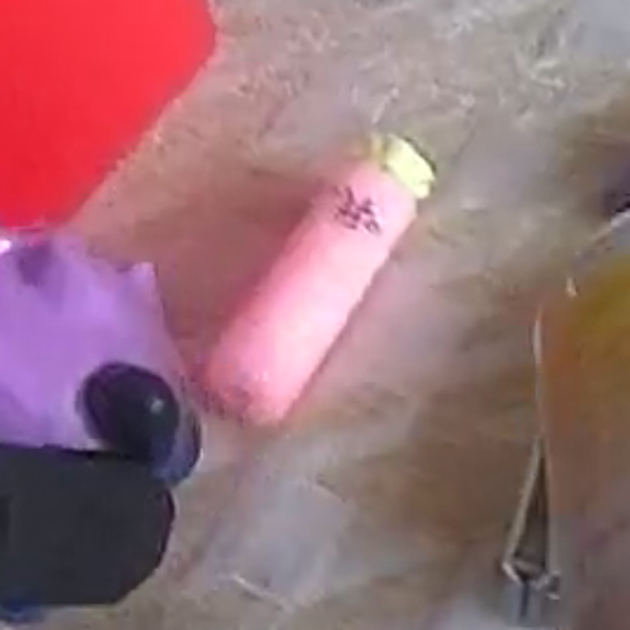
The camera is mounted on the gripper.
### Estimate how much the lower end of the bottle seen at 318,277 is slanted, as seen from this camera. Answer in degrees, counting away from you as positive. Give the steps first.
Ends: lower 227,411; upper 411,144
Axis, upper to lower (right, down, forward): (-0.51, 0.74, -0.44)
Result: -27

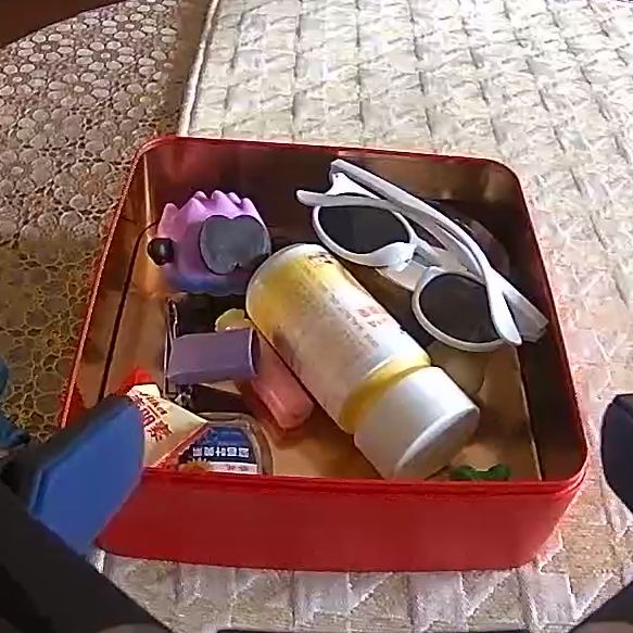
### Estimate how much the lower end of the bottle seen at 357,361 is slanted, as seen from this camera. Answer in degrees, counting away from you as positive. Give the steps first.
Ends: lower 444,466; upper 272,255
Axis, upper to lower (right, down, forward): (0.54, 0.67, -0.51)
Result: -27

